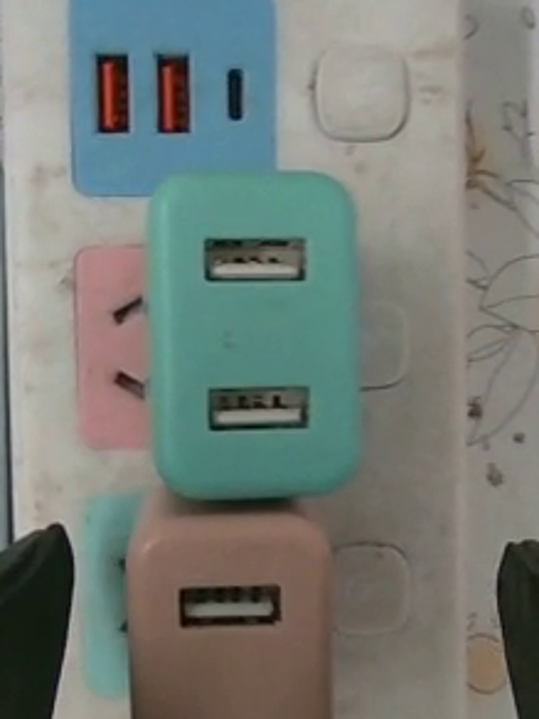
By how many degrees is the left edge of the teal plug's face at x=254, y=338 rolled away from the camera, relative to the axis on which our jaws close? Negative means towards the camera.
-7
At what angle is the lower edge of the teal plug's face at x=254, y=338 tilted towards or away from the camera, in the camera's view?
towards by 2°
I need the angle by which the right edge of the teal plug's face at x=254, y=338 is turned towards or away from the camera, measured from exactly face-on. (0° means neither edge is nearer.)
away by 4°
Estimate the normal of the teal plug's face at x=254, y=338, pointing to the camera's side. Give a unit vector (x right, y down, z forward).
[0.09, -0.01, -1.00]
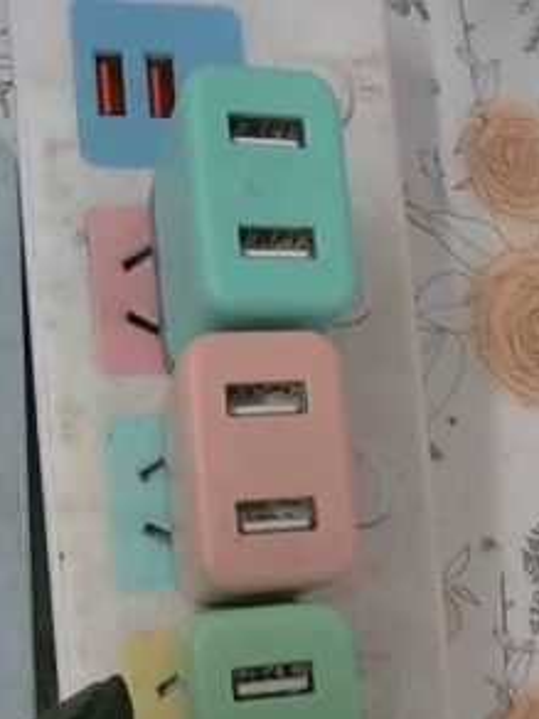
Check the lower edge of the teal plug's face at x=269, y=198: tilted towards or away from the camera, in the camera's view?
towards
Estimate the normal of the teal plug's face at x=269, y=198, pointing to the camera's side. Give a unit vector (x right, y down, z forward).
[0.21, -0.27, -0.94]
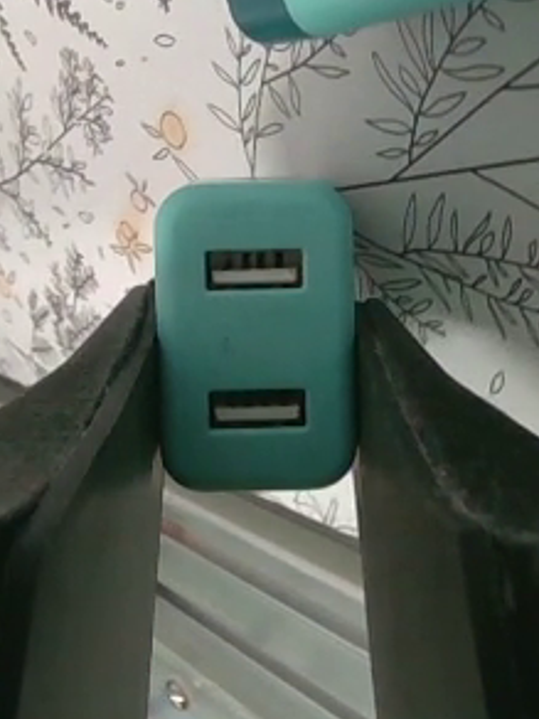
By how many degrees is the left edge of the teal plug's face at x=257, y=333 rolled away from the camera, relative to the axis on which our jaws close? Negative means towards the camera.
-1
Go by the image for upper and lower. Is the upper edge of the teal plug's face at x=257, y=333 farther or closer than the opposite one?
closer
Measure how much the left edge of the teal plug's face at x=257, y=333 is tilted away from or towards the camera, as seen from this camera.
0°
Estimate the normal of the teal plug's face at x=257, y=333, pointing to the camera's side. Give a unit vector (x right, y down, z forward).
[0.01, 0.18, -0.98]
